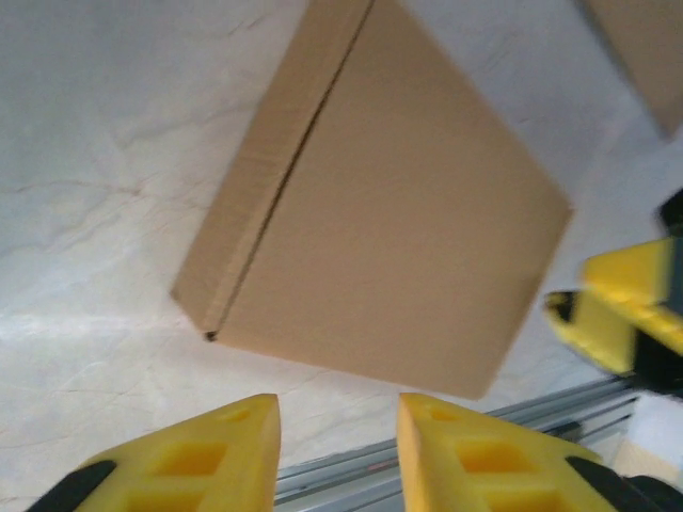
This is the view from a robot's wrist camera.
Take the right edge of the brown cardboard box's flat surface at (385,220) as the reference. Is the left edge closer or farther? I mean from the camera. closer
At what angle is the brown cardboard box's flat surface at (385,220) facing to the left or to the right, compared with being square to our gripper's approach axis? right by 34°
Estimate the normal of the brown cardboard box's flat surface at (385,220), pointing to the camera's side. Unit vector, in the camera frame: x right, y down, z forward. [0.57, 0.25, -0.78]
